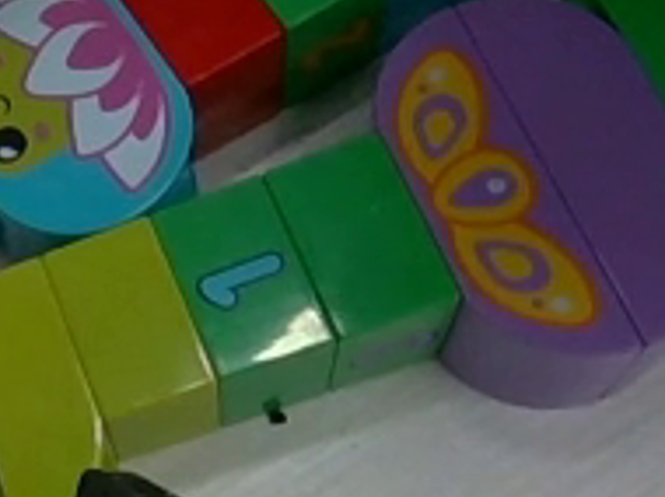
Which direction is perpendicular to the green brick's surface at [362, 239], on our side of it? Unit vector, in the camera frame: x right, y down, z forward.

x=0.07, y=-0.35, z=-0.93

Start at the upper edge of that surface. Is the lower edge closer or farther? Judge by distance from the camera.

Closer

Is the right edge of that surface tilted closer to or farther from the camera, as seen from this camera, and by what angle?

Farther from the camera by 5 deg

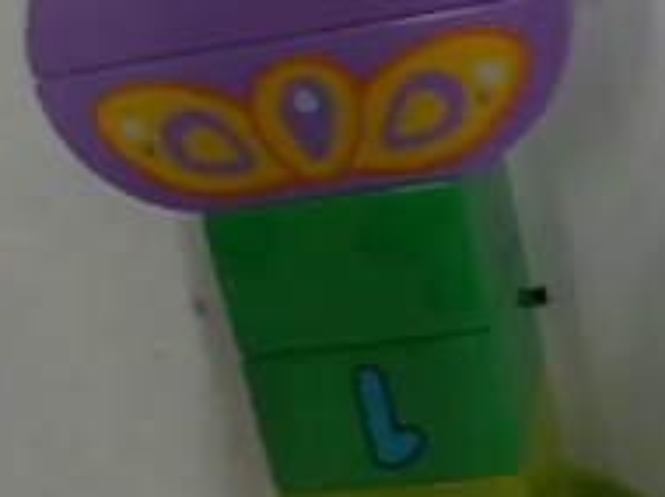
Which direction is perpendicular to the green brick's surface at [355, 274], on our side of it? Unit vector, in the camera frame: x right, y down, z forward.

x=-0.22, y=0.40, z=-0.89

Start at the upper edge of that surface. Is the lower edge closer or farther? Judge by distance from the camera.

Farther

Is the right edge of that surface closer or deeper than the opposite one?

Closer

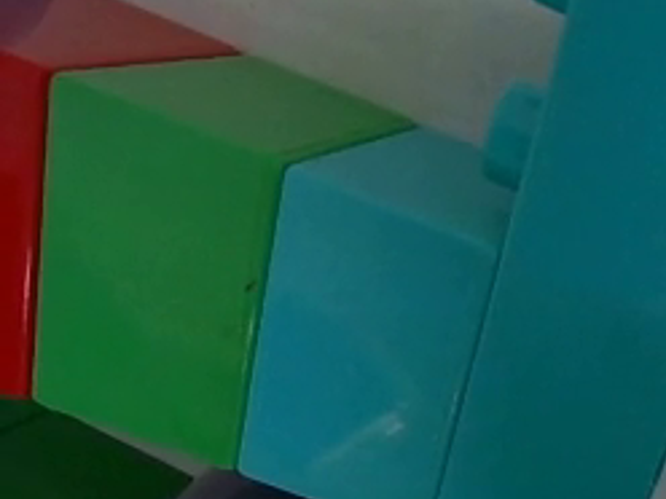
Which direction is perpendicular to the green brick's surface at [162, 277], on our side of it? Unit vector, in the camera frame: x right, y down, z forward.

x=-0.41, y=0.22, z=-0.88

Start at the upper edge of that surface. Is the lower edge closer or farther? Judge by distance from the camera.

Farther

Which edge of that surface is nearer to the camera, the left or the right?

The right edge

